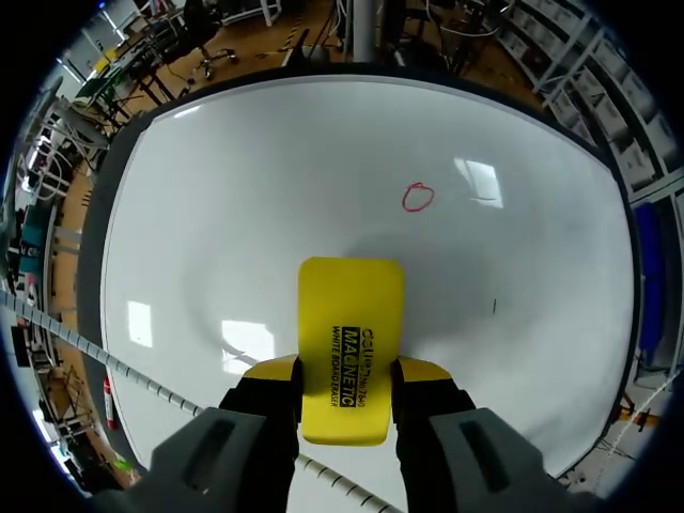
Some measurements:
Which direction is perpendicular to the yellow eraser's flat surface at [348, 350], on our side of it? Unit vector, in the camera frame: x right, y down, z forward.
x=-0.03, y=-0.09, z=-0.99
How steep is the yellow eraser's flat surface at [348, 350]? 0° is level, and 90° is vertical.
4 degrees.
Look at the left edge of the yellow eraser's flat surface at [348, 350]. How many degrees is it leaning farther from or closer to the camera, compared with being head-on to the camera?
0 degrees.
